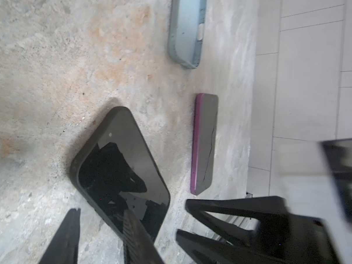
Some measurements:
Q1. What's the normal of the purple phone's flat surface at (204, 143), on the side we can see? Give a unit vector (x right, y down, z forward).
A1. x=0.88, y=0.14, z=-0.46

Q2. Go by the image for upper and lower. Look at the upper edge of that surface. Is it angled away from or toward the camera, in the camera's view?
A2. toward

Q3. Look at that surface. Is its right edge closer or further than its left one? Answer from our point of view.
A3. further

